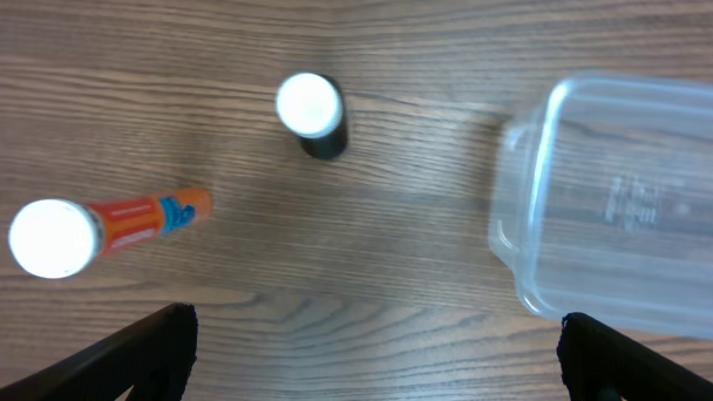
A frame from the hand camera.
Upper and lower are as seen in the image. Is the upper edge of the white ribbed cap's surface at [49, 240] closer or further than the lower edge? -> closer
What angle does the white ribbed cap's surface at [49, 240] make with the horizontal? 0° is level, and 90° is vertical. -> 2 deg
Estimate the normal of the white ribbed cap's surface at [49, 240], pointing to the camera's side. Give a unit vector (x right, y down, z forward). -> [-0.01, 0.10, -0.99]
